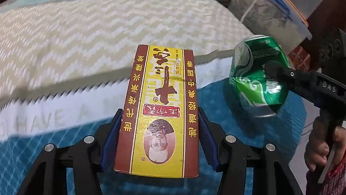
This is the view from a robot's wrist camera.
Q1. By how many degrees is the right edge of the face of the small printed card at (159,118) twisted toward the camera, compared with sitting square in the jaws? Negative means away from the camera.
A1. -3

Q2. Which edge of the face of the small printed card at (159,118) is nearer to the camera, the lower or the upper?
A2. lower

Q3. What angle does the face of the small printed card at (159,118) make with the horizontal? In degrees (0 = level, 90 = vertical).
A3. 11°

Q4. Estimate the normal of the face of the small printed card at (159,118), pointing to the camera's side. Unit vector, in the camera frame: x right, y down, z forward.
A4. (0.14, -0.46, -0.88)

